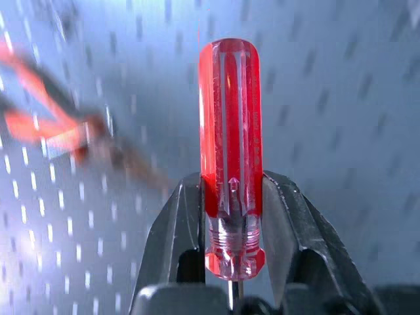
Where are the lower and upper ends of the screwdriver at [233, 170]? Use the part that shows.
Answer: [237, 308] and [227, 38]
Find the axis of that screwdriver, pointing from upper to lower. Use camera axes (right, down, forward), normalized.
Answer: [0.05, 0.99, 0.09]
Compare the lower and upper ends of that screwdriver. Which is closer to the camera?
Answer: the upper end
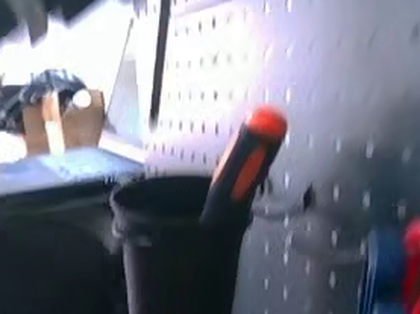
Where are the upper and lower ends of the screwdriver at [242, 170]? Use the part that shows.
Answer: [272, 107] and [213, 229]
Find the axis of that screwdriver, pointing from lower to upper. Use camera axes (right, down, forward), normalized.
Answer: [0.40, -0.91, -0.07]
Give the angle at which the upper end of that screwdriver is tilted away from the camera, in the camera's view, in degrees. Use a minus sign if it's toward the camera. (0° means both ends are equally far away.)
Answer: -4
